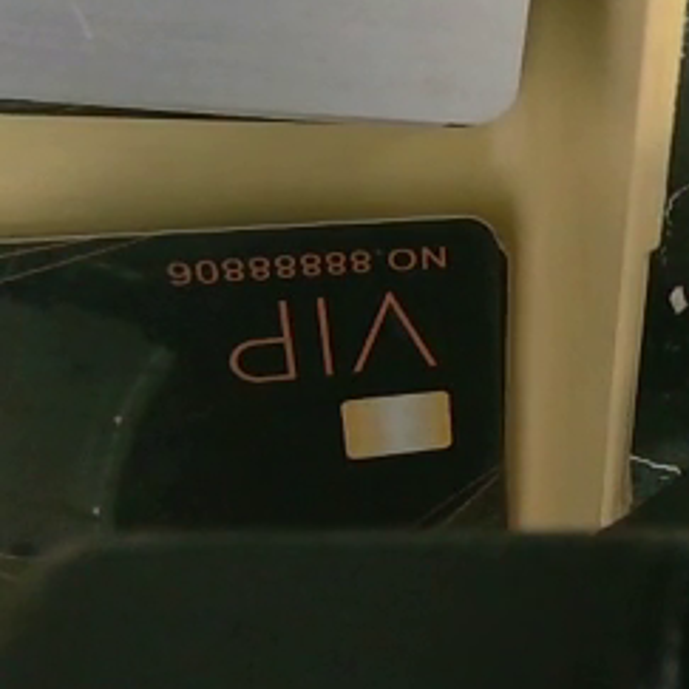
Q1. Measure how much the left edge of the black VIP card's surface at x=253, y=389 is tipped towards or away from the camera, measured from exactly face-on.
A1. away from the camera by 5°

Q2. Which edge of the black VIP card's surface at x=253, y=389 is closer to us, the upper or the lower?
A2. the upper edge

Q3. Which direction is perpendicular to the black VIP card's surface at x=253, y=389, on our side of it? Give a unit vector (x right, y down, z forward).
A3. [-0.02, 0.60, -0.80]

